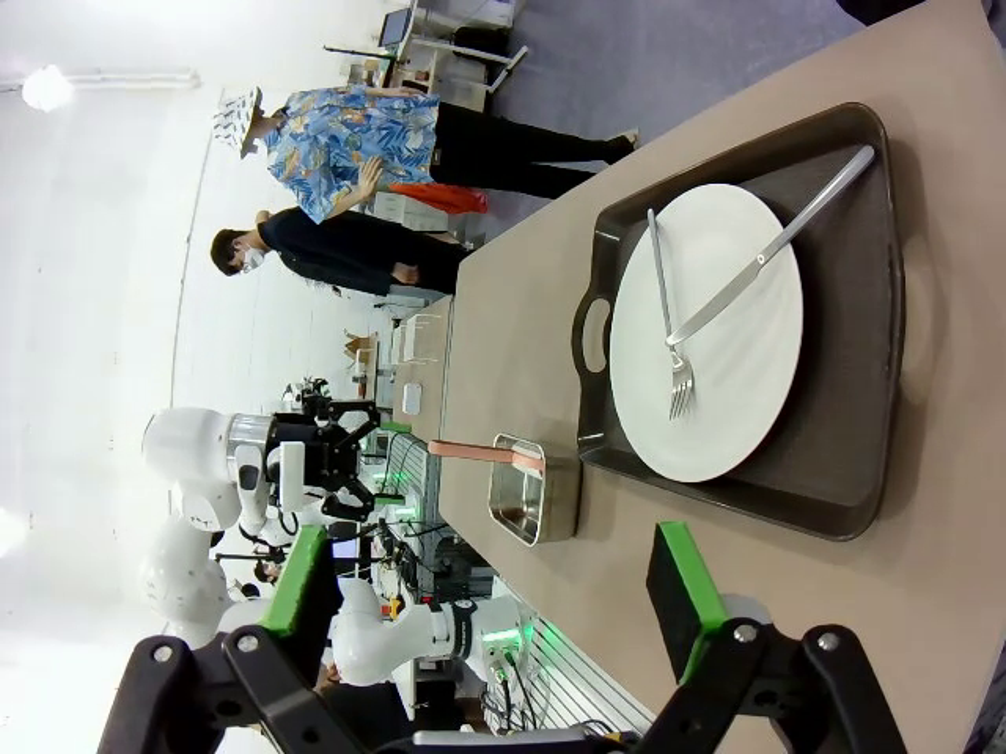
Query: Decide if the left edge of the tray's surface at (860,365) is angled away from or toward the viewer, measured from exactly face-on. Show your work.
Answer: Normal (right, down, forward): x=-0.91, y=-0.07, z=-0.41
Result: away from the viewer
